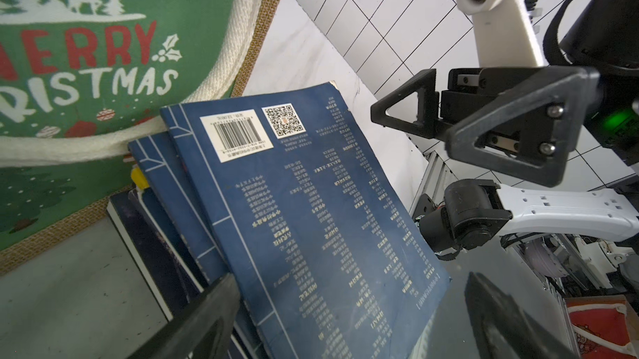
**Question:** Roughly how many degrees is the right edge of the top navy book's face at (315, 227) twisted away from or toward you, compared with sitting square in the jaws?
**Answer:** 32 deg away

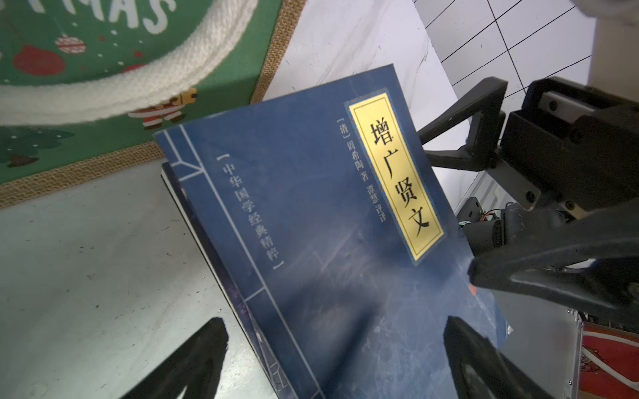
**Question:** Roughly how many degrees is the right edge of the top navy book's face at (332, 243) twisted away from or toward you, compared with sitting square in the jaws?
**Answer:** 28 deg away

